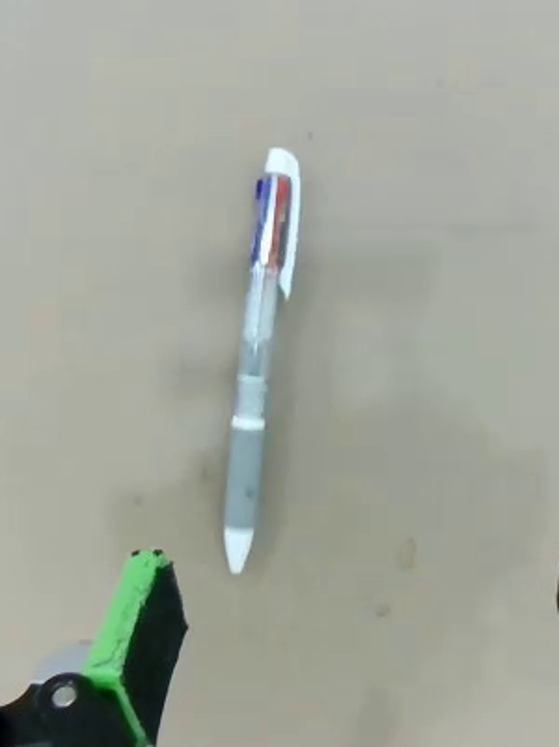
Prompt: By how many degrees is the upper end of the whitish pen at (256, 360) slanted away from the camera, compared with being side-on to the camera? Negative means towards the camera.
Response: -2

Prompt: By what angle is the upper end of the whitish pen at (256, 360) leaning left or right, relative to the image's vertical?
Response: Right by 7°

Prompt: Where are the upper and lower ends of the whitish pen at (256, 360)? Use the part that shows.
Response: (287, 149) and (233, 572)

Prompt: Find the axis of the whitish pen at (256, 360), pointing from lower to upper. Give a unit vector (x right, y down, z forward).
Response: [0.13, -0.99, -0.05]

